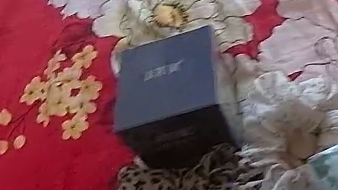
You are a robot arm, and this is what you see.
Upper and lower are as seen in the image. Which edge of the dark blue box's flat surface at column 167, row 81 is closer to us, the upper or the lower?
the lower edge
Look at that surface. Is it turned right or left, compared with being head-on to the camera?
left
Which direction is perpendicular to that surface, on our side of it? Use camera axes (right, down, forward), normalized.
(-0.38, -0.57, -0.73)
